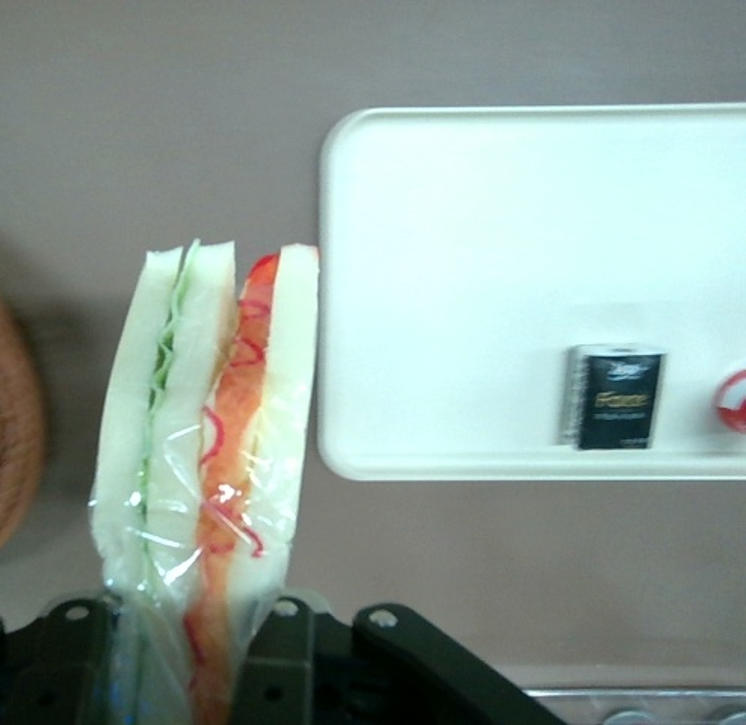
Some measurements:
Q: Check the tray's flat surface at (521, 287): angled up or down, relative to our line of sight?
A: Down.
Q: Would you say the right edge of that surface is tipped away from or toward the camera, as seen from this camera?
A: Away from the camera.
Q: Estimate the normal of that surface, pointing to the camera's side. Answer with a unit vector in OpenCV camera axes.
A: x=0.13, y=0.26, z=-0.96
